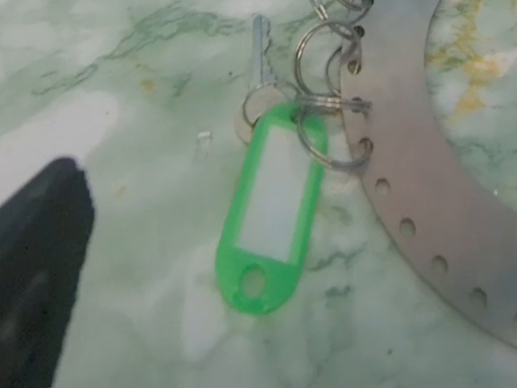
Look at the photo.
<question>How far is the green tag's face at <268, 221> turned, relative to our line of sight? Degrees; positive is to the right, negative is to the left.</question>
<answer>-3</answer>
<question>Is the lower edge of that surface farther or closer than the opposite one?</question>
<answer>closer</answer>
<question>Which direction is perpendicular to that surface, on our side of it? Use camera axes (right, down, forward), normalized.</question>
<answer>[-0.07, -0.29, -0.95]</answer>
